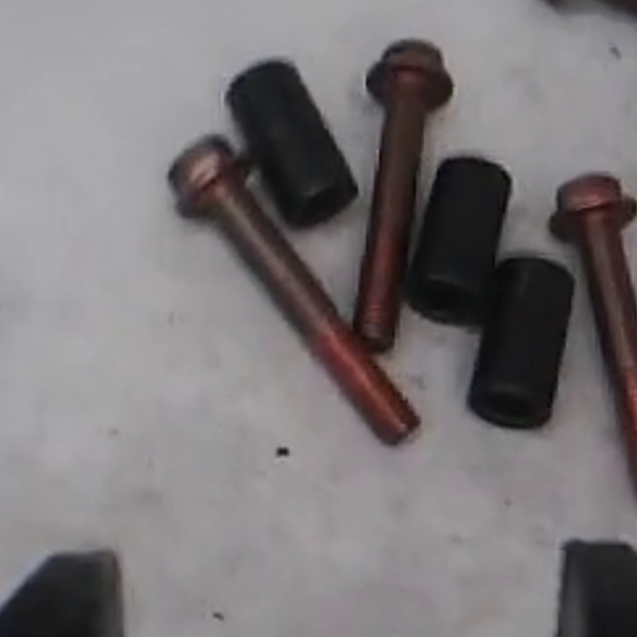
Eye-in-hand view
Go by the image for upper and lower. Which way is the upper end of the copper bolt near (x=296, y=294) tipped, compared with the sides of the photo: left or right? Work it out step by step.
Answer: Ends: upper (x=185, y=150); lower (x=406, y=438)
Result: Left
